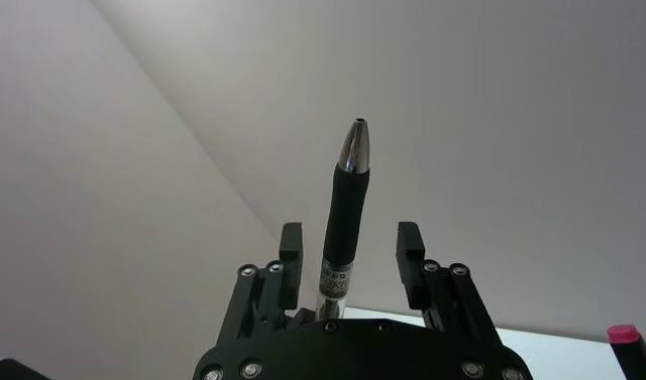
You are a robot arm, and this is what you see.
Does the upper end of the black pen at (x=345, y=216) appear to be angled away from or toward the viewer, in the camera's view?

Toward the viewer.

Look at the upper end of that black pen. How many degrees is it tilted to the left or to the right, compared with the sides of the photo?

To the right by 9°.

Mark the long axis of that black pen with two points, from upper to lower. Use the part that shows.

(x=361, y=118) and (x=328, y=321)

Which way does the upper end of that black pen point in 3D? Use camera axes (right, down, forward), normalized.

[0.10, -0.83, -0.55]

